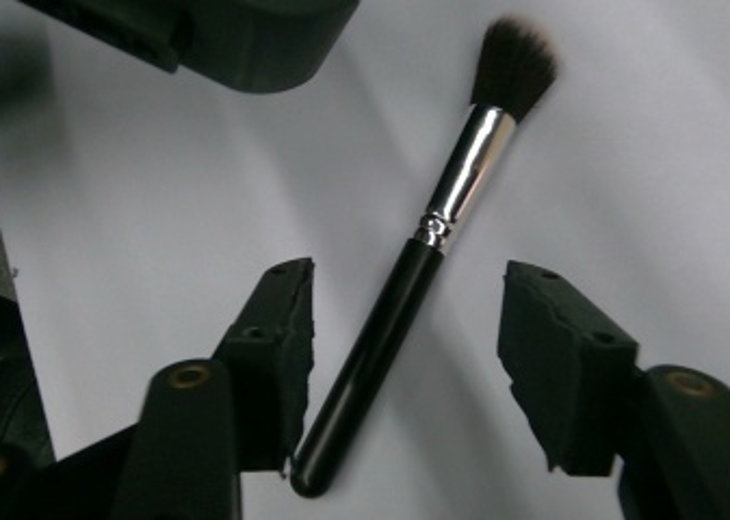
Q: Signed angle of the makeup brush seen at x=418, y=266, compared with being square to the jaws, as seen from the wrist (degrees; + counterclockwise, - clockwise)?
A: -31
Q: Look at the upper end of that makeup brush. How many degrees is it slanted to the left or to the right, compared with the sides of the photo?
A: 27° to the right.
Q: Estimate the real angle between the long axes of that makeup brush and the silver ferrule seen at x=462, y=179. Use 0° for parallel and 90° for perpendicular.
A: 1°.
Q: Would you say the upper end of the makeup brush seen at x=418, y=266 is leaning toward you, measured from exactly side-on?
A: No.
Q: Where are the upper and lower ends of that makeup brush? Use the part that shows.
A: x=539, y=28 and x=302, y=494
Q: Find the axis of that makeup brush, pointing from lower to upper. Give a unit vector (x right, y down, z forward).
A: (0.46, -0.87, 0.17)
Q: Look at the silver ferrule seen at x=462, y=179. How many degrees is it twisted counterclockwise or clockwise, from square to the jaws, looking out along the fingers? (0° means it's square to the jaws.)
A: 30° clockwise.
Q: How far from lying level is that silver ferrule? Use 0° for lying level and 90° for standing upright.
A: 0°.
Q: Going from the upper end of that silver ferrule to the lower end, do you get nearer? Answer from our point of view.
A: Yes.
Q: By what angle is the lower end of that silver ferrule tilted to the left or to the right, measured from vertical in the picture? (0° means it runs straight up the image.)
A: 27° to the left.
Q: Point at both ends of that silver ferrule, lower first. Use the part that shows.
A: x=429, y=245 and x=498, y=108
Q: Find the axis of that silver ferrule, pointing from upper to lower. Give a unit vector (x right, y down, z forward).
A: (-0.46, 0.88, -0.15)
